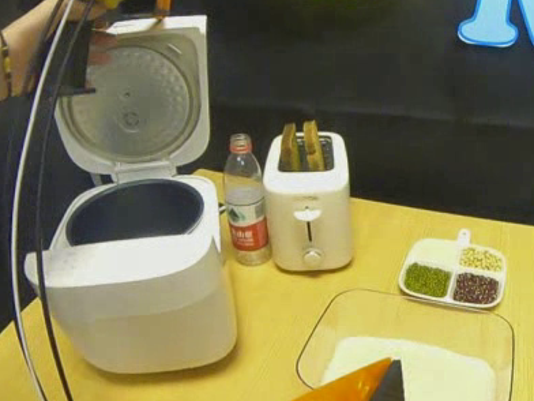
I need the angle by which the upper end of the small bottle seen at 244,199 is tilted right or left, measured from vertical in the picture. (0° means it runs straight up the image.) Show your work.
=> Ends: upper 240,134; lower 253,264
Result: 6° left.
